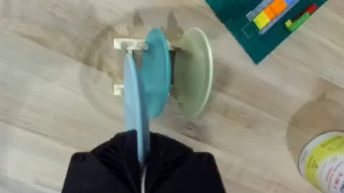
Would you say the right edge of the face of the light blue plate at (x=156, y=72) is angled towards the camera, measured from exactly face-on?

Yes

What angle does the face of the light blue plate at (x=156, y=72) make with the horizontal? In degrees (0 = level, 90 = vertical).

81 degrees

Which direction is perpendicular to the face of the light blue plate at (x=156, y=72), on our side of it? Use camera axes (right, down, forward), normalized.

(-0.93, 0.00, -0.36)

